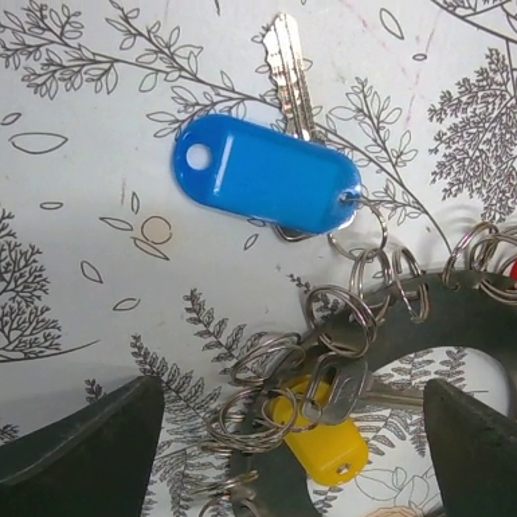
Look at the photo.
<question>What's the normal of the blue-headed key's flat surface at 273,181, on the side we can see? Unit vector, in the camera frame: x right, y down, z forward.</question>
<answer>(0.25, 0.31, -0.92)</answer>
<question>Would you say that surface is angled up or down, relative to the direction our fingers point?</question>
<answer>up</answer>
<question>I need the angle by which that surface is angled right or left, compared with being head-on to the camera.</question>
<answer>right by 16°</answer>
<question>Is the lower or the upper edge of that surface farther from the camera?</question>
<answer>the lower edge</answer>
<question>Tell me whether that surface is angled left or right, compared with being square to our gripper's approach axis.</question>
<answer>right</answer>
